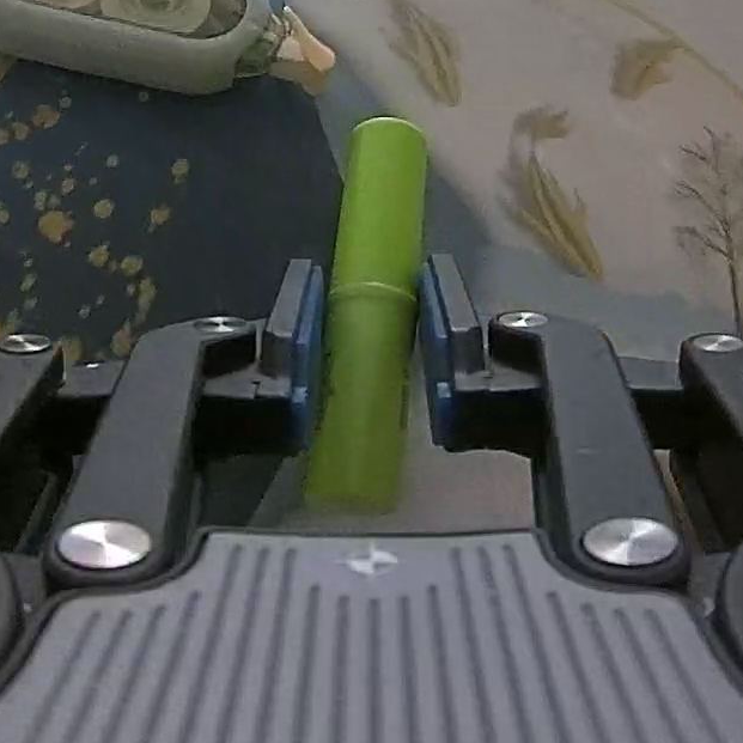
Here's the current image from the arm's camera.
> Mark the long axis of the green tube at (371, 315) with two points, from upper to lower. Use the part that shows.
(392, 118) and (350, 511)
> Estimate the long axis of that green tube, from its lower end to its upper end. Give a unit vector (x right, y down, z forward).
x=0.09, y=-0.85, z=0.51
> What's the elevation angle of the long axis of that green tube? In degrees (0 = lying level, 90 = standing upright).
9°.
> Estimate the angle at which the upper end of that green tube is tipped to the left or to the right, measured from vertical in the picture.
To the right by 6°.
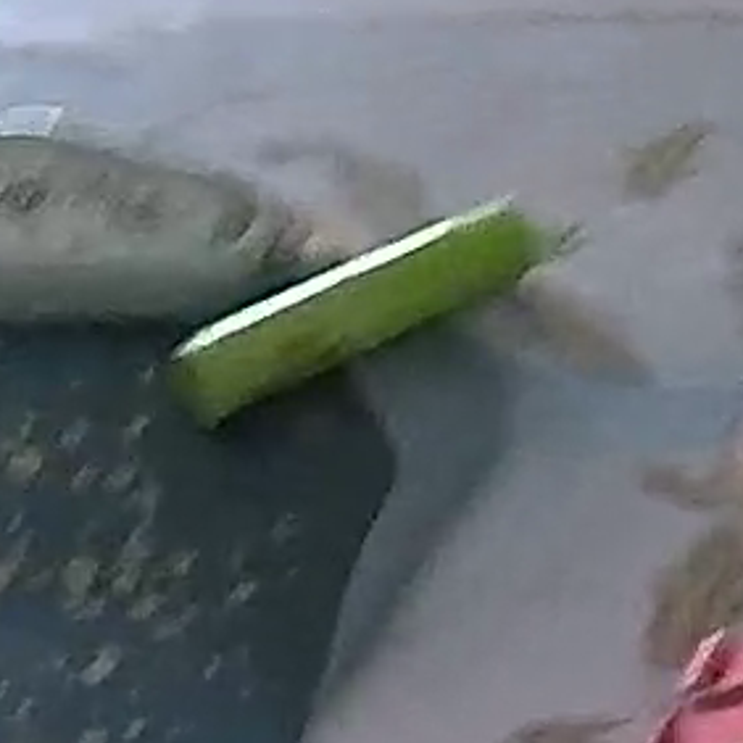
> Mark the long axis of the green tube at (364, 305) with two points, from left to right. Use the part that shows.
(174, 393) and (556, 221)
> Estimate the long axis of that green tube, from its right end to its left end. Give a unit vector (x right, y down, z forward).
x=-0.80, y=0.38, z=-0.46
